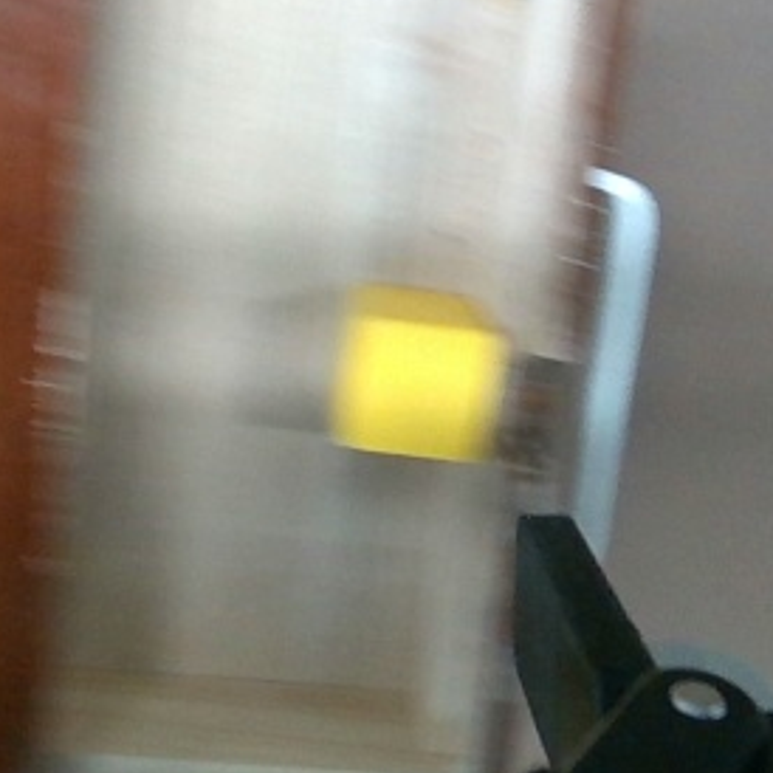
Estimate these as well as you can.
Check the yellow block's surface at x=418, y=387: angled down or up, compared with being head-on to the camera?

Down.

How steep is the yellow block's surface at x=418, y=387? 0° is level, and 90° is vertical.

2 degrees.

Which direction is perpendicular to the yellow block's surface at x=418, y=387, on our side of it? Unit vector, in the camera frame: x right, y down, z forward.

(0.04, 0.36, -0.93)

